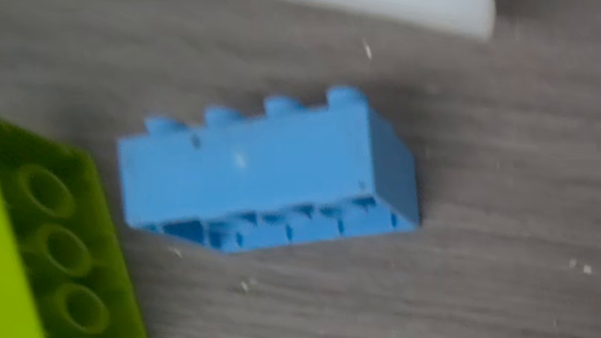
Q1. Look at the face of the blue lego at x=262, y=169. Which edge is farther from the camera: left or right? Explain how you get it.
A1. Normal (right, down, forward): [-0.49, -0.24, -0.84]
Result: Left.

